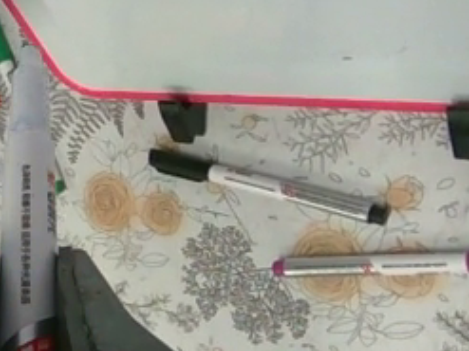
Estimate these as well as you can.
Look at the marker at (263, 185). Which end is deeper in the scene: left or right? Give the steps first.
Ends: left (148, 158); right (387, 214)
Axis, right to left (right, down, forward): (-0.88, -0.21, 0.42)
Result: the left end
